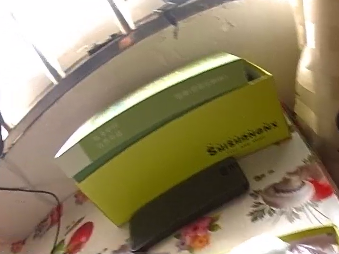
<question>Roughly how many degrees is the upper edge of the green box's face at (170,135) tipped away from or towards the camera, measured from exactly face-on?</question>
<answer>22 degrees towards</answer>
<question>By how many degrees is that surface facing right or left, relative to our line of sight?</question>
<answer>3 degrees right</answer>
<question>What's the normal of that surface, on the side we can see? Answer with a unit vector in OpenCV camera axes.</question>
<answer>(0.05, 0.35, -0.93)</answer>
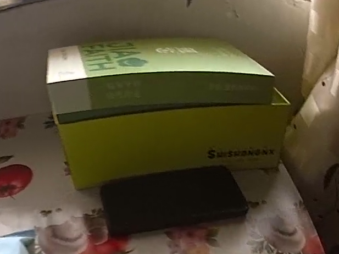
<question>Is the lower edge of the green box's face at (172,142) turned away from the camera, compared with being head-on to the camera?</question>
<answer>yes</answer>
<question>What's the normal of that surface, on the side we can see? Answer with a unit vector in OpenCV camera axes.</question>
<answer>(0.25, 0.53, -0.81)</answer>
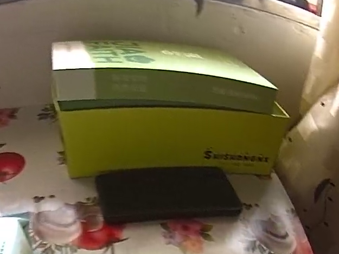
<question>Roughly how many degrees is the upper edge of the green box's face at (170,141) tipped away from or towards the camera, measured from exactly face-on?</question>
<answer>35 degrees towards</answer>
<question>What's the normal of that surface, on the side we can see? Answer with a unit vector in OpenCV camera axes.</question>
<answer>(0.25, 0.53, -0.81)</answer>
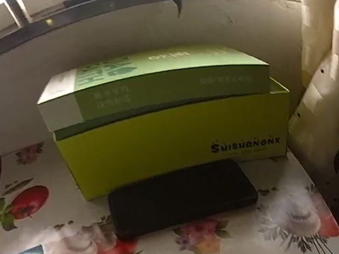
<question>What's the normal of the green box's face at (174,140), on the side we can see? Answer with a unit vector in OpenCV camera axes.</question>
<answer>(0.24, 0.46, -0.86)</answer>
